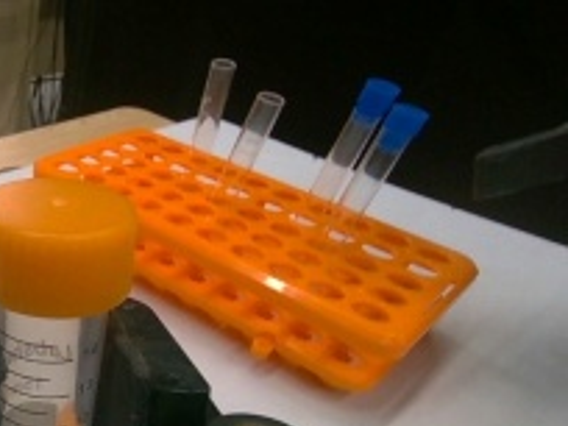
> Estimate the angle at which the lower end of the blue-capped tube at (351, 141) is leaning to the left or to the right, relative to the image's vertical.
left by 31 deg
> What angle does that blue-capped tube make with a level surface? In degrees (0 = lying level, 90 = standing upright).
79 deg
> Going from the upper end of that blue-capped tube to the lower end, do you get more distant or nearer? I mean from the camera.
more distant
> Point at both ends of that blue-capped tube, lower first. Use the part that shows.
(318, 197) and (387, 80)
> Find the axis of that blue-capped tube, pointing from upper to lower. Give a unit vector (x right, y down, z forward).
[-0.36, 0.76, 0.53]
